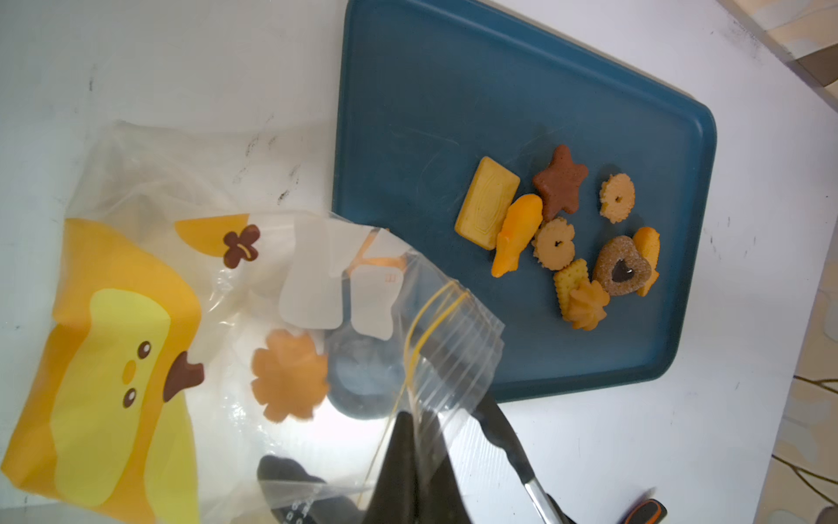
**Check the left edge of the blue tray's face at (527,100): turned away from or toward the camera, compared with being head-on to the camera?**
Toward.

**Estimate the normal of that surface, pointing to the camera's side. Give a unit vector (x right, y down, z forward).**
(0.36, 0.15, -0.92)

